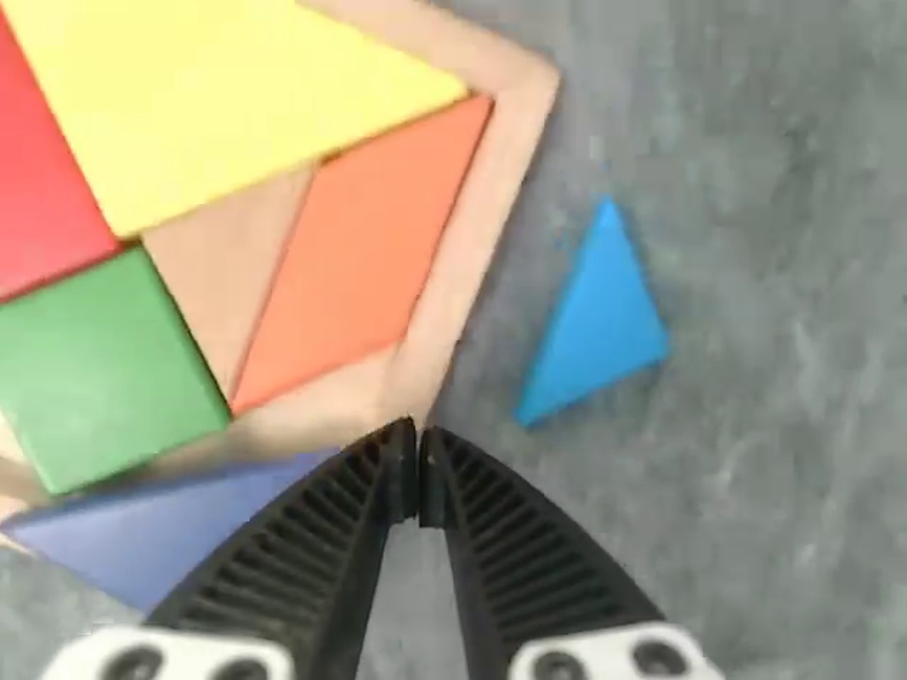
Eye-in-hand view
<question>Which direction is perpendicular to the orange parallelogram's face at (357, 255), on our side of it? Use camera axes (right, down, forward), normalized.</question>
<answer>x=0.12, y=0.14, z=-0.98</answer>
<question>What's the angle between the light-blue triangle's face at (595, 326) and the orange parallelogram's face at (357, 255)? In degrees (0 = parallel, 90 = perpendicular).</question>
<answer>3°</answer>
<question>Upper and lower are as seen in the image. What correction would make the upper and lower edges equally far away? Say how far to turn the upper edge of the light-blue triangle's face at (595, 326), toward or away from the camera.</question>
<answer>Turn it 8° away from the camera</answer>
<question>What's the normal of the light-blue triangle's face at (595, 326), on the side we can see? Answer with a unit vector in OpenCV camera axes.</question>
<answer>x=0.06, y=0.15, z=-0.99</answer>
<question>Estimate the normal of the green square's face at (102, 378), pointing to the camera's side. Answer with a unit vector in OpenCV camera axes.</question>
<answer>x=0.07, y=0.13, z=-0.99</answer>
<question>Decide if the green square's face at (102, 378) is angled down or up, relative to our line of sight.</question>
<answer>Down</answer>
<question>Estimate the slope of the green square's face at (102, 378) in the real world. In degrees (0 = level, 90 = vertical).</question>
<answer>2°</answer>
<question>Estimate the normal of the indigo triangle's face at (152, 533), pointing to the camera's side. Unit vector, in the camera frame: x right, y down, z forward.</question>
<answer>x=0.14, y=0.13, z=-0.98</answer>
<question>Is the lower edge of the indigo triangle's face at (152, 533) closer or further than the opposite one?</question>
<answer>Further</answer>
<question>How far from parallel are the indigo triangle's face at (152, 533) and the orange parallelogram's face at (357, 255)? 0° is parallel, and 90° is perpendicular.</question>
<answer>1°</answer>
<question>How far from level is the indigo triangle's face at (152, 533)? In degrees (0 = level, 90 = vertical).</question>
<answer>3°</answer>
